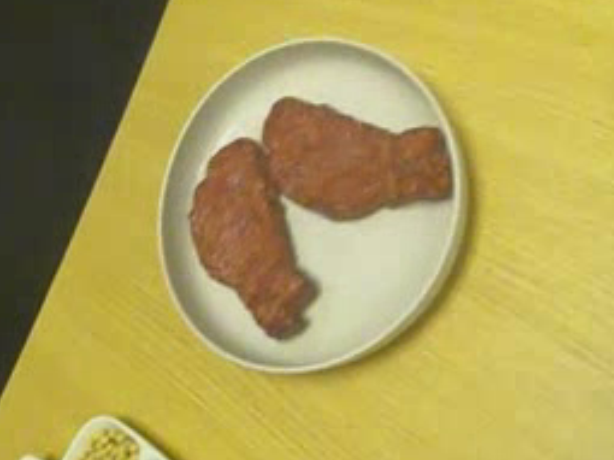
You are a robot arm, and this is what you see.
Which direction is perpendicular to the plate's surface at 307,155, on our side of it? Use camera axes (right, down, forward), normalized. (-0.56, -0.25, -0.79)
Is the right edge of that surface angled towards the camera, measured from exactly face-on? Yes
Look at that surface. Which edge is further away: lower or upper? The upper edge
